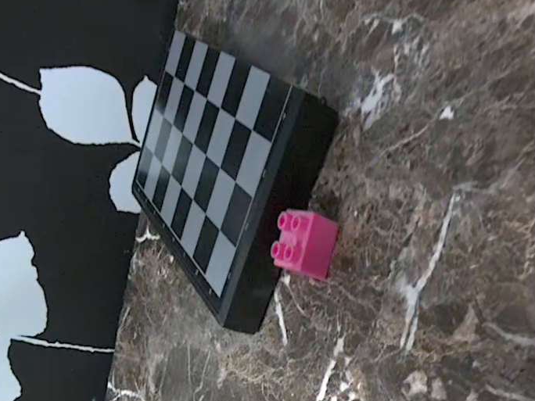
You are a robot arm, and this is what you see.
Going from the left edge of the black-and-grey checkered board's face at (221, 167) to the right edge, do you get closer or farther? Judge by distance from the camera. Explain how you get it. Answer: Normal (right, down, forward): (-0.84, -0.31, -0.44)
Result: closer
